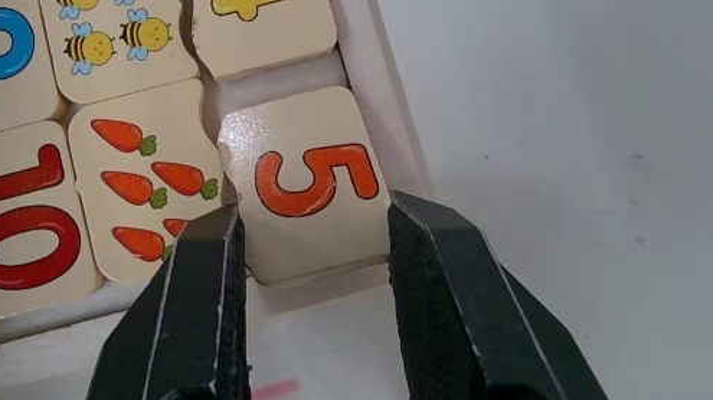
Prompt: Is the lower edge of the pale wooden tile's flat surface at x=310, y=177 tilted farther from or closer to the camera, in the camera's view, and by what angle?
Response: 18 degrees closer

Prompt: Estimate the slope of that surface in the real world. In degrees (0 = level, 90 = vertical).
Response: 16 degrees

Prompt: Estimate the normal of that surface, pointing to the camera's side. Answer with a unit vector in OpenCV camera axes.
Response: x=0.05, y=-0.27, z=-0.96

